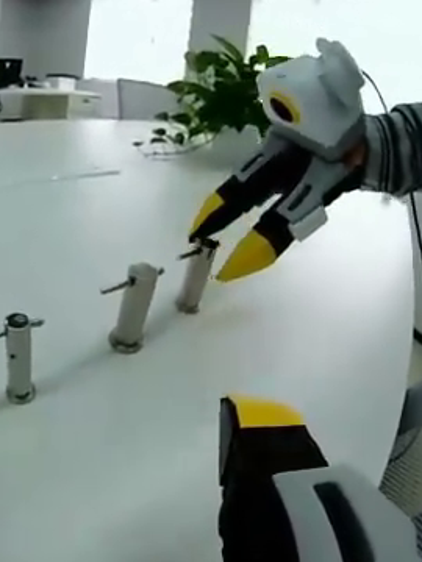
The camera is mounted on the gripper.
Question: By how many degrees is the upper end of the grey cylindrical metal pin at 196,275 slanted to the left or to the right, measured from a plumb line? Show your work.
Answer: Ends: upper 207,238; lower 184,312
Axis, lower to upper (right, down, forward): x=0.29, y=-0.83, z=-0.48
Up: x=0.30, y=-0.81, z=-0.50
Result: left by 1 degree

